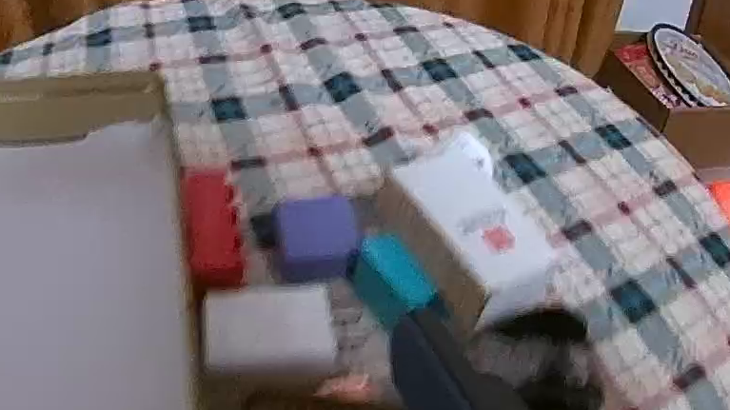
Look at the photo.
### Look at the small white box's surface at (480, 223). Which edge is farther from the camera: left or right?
Right

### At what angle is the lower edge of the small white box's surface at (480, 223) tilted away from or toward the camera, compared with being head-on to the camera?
Toward by 46 degrees

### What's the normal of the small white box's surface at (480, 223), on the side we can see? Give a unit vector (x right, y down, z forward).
(0.12, -0.72, -0.69)

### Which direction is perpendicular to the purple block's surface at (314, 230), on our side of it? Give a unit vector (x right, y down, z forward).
(0.12, -0.71, -0.70)

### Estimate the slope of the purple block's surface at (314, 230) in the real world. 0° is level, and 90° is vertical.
1 degree

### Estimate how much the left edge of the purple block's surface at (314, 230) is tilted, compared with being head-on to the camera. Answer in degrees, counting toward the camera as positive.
5

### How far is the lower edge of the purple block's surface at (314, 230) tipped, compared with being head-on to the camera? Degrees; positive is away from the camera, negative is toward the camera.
-43

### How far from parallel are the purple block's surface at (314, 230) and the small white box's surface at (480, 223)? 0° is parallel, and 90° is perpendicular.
1 degree

